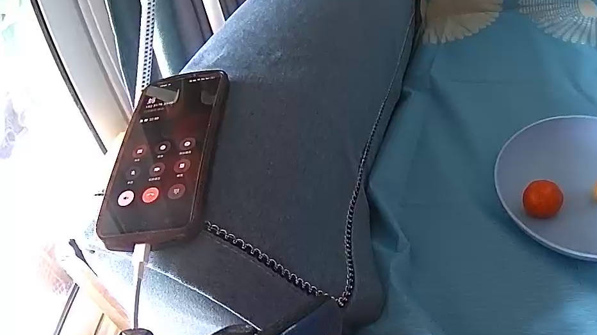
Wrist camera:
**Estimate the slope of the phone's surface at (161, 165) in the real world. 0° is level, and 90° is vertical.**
8°

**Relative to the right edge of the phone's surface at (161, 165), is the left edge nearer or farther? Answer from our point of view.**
farther

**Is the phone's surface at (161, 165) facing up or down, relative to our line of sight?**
up

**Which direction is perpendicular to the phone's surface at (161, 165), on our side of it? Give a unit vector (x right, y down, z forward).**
(-0.15, -0.69, -0.70)

